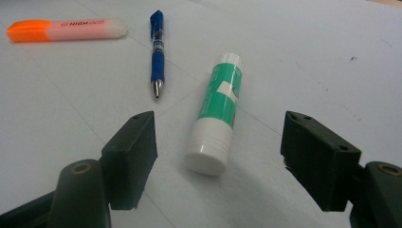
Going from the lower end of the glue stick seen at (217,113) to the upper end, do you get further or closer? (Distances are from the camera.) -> further
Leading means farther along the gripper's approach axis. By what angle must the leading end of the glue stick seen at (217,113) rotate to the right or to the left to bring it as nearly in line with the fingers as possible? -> turn it 14 deg left
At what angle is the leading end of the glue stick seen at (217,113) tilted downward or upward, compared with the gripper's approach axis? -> 34 deg up
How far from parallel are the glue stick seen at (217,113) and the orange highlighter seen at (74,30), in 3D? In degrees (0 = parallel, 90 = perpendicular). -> 74 deg
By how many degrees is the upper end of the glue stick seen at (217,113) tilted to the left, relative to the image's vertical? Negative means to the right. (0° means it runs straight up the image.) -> -11
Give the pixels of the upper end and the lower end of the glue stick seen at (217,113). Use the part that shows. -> (229,53) and (204,174)
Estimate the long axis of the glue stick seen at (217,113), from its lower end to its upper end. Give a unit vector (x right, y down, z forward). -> (0.20, -0.76, 0.62)
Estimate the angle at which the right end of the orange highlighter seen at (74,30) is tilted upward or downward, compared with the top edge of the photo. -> 2 deg up
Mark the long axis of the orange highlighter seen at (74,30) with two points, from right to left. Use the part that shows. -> (127,28) and (6,31)
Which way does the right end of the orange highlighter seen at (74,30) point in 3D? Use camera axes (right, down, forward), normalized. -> (1.00, -0.05, 0.06)
